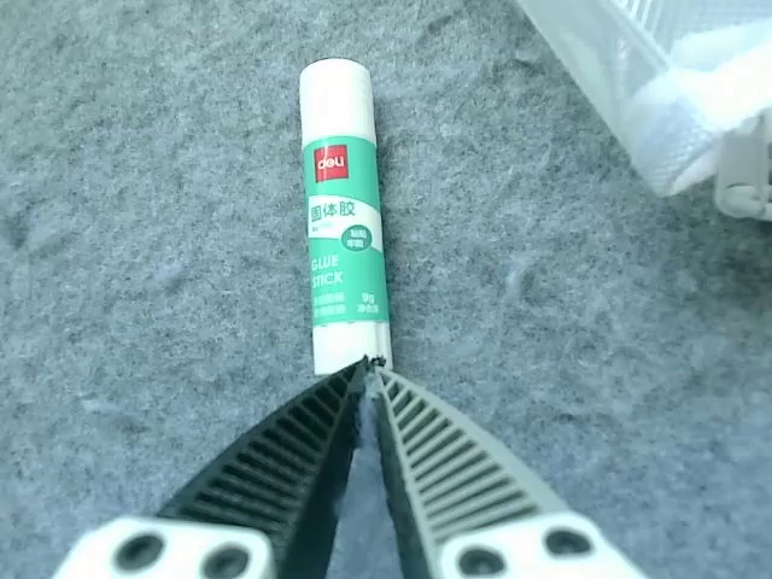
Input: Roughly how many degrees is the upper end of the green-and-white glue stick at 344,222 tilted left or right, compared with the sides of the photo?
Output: 4 degrees left
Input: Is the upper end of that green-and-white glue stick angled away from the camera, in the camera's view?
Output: yes
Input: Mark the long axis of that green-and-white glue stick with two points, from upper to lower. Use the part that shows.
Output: 332,60 and 354,372
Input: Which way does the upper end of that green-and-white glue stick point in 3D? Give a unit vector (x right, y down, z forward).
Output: (-0.08, -0.98, 0.17)
